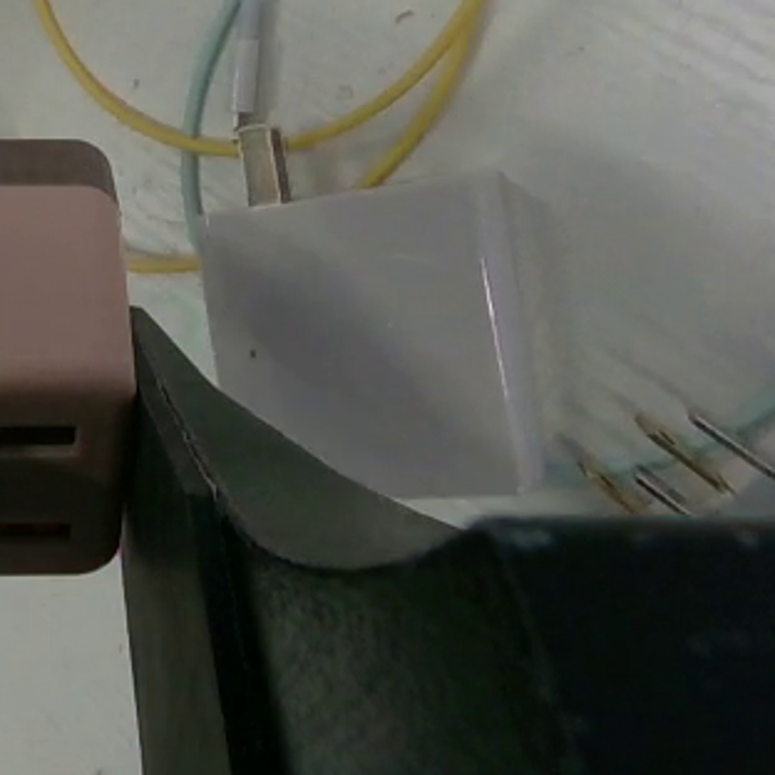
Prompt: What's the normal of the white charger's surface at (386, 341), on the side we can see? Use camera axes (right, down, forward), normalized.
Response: [-0.17, 0.23, -0.96]

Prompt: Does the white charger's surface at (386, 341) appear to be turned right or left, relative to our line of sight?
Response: left

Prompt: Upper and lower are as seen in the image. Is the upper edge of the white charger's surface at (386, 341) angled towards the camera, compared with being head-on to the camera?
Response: yep

